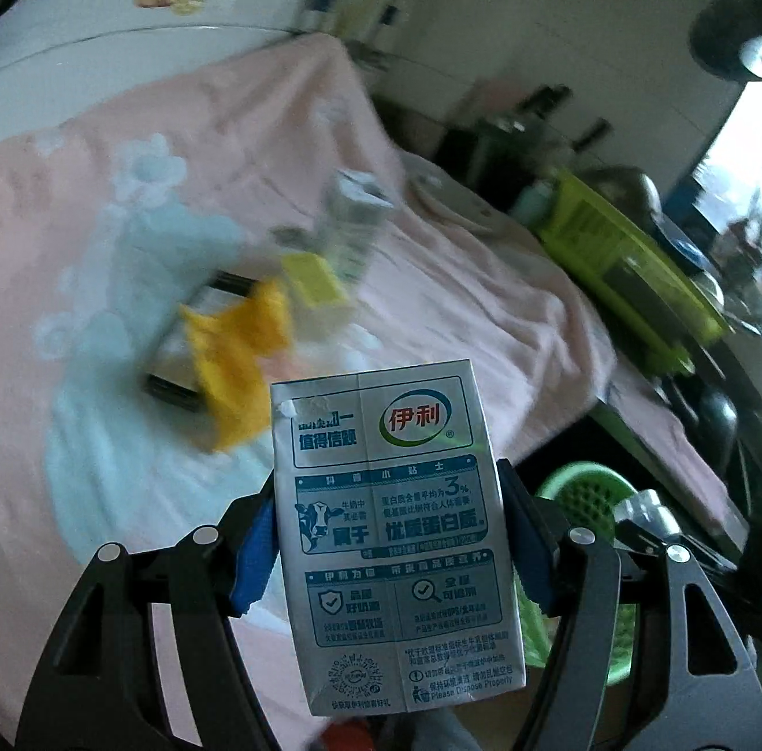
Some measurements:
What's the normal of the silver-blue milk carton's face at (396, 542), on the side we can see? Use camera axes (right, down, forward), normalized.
x=-0.03, y=-0.41, z=-0.91
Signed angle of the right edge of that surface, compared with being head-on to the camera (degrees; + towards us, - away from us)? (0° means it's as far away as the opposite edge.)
0
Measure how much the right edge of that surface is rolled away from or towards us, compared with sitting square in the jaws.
1 degree towards.
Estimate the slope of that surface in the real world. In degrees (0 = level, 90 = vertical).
24 degrees.
